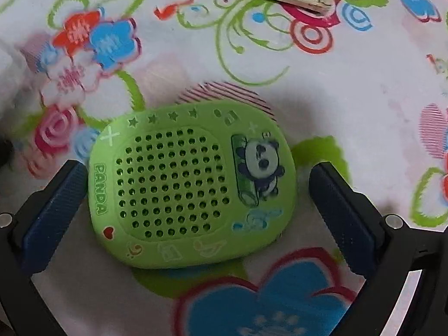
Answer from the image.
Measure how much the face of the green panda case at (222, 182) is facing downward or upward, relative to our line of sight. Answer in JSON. {"direction": "up", "degrees": 15}
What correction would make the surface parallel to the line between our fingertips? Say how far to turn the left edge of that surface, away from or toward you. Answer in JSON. {"turn": "none", "degrees": 0}
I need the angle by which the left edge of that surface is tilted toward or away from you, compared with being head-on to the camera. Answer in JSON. {"direction": "toward", "degrees": 5}
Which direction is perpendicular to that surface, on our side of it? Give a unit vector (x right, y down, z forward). x=0.09, y=-0.30, z=-0.95
